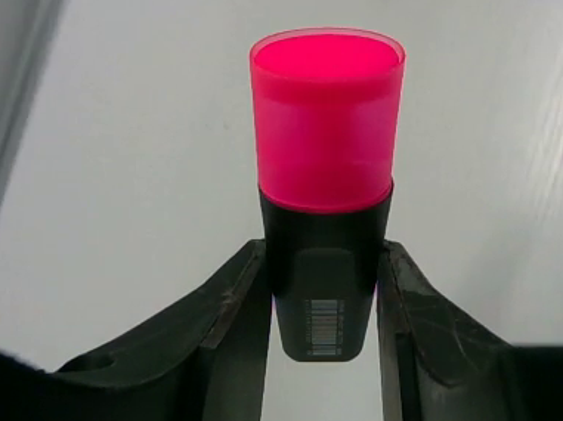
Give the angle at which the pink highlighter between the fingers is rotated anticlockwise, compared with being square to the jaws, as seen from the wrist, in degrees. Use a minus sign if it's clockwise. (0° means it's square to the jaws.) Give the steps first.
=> Ends: upper [329, 28]; lower [317, 361]
Axis, lower to upper (right, down, forward): [-0.03, -0.68, -0.73]
Fingers: [0.07, -0.79, 0.60]
Result: -4
